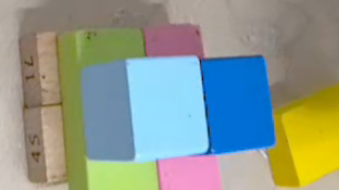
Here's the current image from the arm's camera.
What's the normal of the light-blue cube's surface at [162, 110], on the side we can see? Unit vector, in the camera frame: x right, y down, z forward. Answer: x=0.60, y=-0.08, z=-0.80
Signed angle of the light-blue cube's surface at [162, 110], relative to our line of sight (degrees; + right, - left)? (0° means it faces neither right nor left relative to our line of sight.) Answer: 36
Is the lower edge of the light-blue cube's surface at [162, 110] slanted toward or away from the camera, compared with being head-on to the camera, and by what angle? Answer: 5 degrees toward the camera
